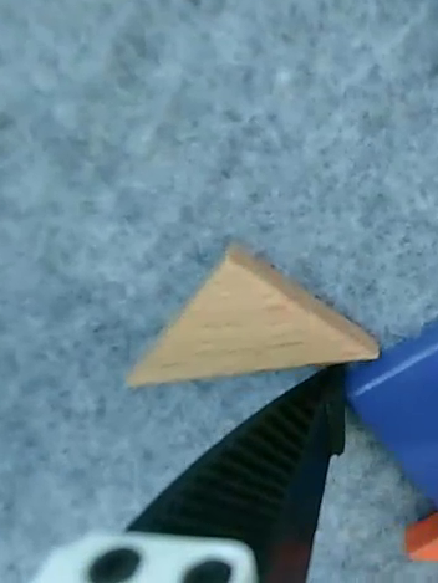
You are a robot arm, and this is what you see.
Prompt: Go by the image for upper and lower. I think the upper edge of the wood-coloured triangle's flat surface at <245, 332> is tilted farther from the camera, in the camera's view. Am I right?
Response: No.

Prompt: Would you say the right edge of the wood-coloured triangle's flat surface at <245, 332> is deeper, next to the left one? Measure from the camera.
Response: No.

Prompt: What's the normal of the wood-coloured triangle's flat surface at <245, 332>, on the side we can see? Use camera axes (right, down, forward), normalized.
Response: [-0.18, 0.44, -0.88]

